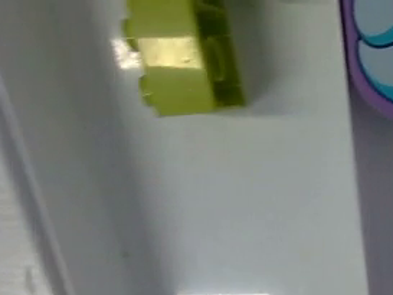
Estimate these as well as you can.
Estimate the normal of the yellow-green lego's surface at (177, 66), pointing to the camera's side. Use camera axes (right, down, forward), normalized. x=-0.41, y=0.12, z=-0.90
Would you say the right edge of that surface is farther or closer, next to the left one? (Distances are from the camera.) closer
